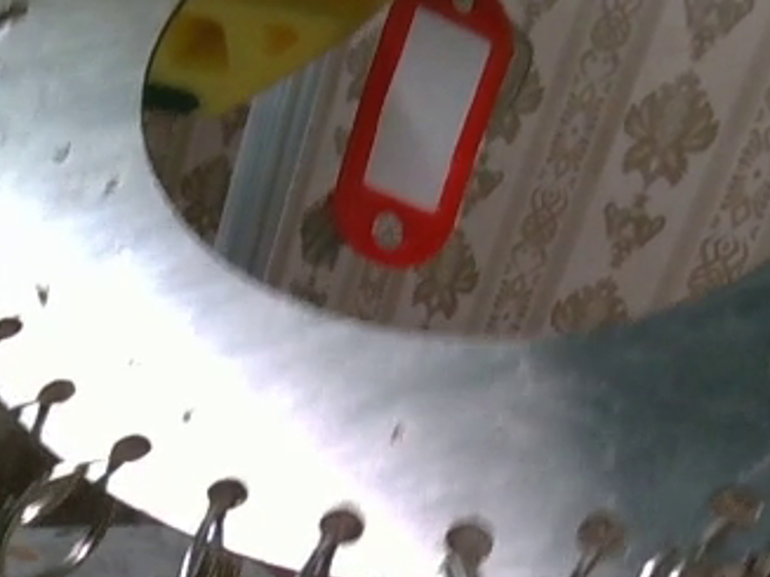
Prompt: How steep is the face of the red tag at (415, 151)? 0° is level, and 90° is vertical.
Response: 89 degrees

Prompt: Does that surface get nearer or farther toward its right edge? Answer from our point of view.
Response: farther

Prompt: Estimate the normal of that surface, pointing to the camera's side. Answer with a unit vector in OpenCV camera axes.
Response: [0.16, 0.10, -0.98]

